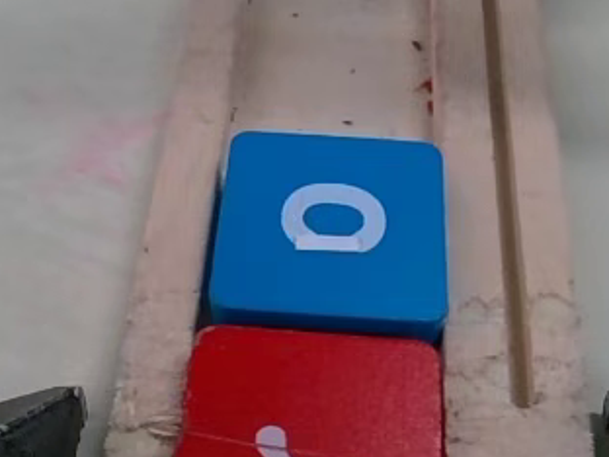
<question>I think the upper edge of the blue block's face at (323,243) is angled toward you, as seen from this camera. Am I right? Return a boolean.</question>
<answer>False</answer>
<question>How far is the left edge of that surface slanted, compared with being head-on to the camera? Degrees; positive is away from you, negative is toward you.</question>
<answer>-3</answer>
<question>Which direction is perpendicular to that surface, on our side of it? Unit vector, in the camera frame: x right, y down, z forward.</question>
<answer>x=0.03, y=-0.61, z=-0.79</answer>
